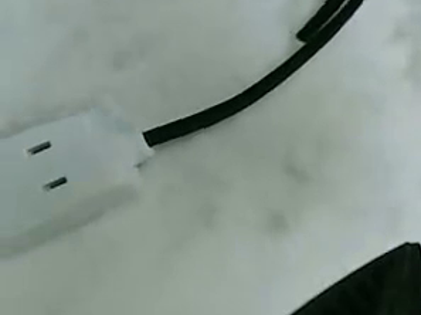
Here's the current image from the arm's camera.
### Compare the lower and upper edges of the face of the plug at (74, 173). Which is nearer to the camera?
lower

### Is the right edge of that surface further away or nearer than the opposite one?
nearer

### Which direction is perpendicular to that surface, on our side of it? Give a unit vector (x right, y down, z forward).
(-0.24, -0.16, -0.96)

